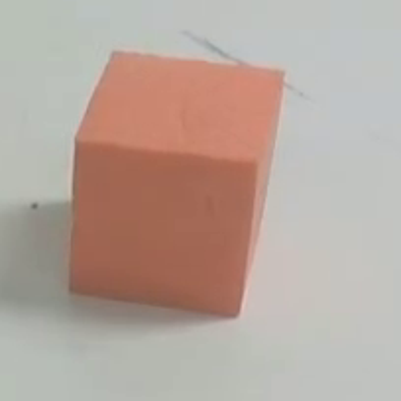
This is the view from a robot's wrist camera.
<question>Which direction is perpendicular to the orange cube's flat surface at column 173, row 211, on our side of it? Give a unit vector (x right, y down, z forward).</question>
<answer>x=-0.13, y=0.57, z=-0.81</answer>
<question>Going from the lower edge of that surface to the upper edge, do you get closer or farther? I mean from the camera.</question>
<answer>closer</answer>
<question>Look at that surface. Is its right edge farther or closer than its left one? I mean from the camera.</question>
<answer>closer</answer>
